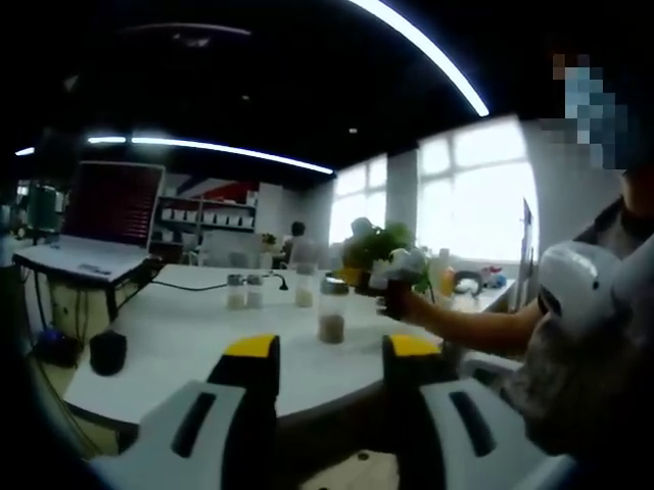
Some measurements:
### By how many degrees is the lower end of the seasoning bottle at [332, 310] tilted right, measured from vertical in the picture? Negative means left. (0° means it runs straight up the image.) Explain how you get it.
Ends: lower [329, 343]; upper [335, 277]
Result: -5

